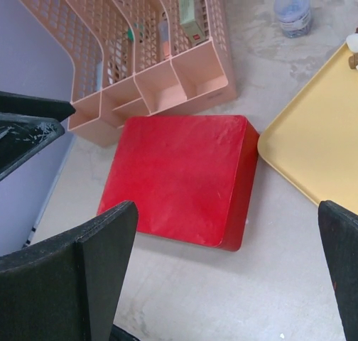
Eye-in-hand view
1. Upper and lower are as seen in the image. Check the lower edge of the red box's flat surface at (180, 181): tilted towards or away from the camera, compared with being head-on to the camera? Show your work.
Normal (right, down, forward): (-0.54, -0.32, -0.78)
Result: towards the camera
